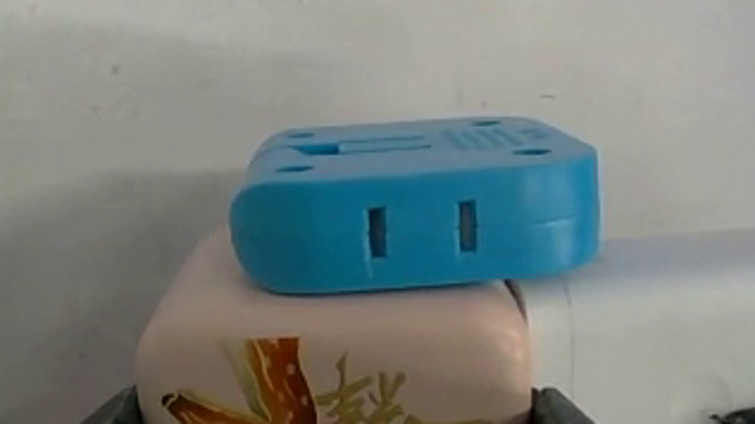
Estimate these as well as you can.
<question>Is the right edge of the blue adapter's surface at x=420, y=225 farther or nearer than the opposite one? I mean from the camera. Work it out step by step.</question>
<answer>Normal (right, down, forward): [0.12, 0.19, -0.97]
Result: Farther</answer>
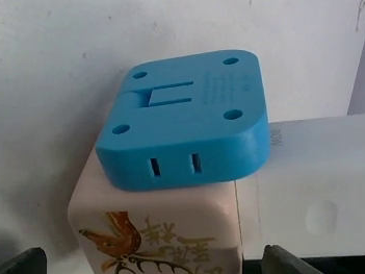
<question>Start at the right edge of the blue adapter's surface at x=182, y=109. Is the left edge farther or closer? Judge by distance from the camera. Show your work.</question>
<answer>Normal (right, down, forward): [-0.17, -0.84, -0.52]
Result: Farther</answer>
